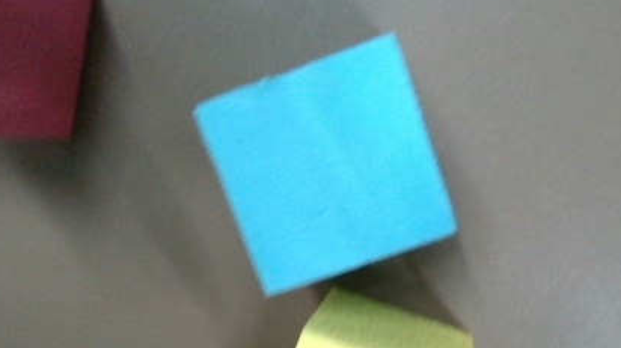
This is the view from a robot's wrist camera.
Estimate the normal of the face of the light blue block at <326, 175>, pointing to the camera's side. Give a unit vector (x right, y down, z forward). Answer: x=-0.23, y=0.03, z=-0.97
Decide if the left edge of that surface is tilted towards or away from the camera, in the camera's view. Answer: Away.
